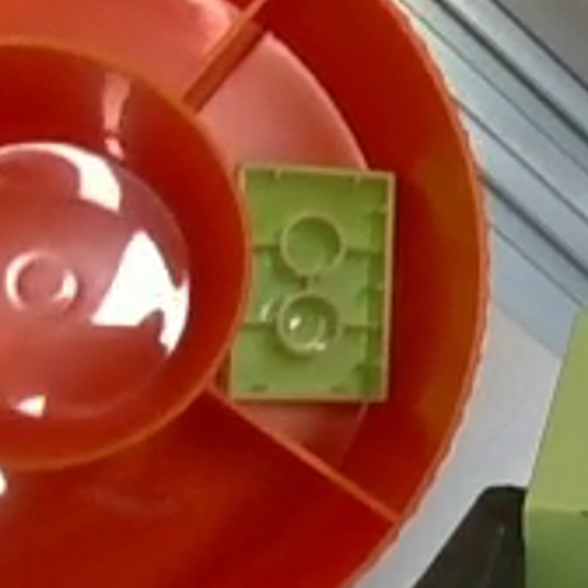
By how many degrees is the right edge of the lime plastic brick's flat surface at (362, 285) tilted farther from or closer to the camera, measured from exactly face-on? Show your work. Normal (right, down, forward): x=0.13, y=-0.07, z=-0.99
Result: 10° farther
